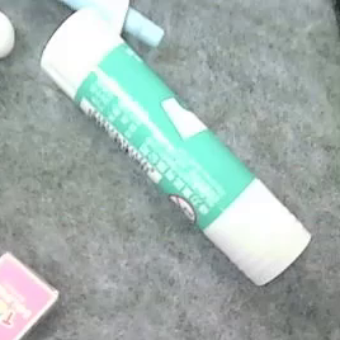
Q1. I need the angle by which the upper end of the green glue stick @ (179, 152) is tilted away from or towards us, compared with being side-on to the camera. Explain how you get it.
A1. Ends: upper (58, 28); lower (289, 264)
Axis, lower to upper (right, down, forward): [-0.71, -0.70, 0.06]
Result: away by 4°

